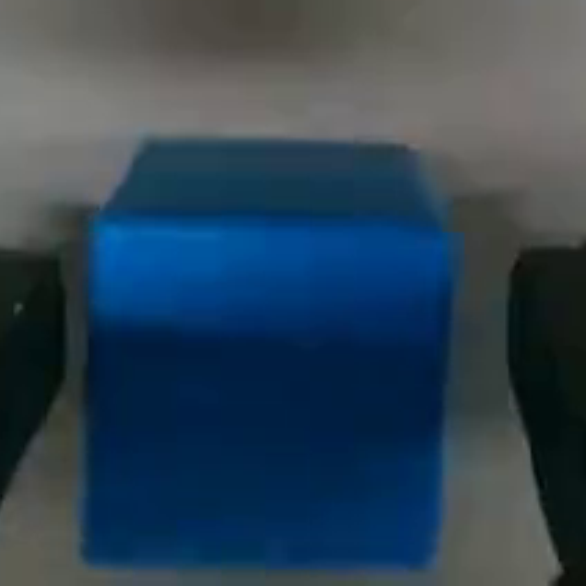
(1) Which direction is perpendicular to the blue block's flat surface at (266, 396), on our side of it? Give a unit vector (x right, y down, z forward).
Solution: [0.01, 0.33, -0.94]
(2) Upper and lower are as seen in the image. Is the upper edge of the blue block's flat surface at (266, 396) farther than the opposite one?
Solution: No
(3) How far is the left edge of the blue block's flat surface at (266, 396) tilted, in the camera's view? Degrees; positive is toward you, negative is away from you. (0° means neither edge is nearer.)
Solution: -1
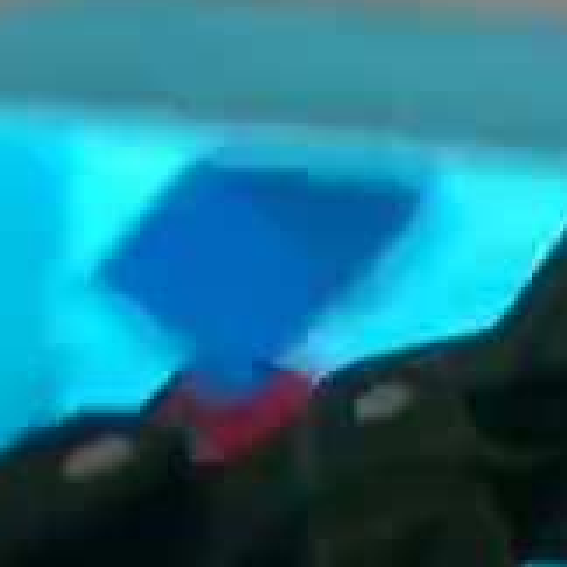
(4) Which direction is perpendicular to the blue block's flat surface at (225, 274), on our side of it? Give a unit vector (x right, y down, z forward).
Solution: [-0.42, 0.46, -0.78]
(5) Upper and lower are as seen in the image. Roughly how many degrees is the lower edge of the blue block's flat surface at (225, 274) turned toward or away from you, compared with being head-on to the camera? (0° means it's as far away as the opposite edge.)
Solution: Away from me by 30 degrees
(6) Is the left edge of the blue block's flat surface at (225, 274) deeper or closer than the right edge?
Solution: Deeper
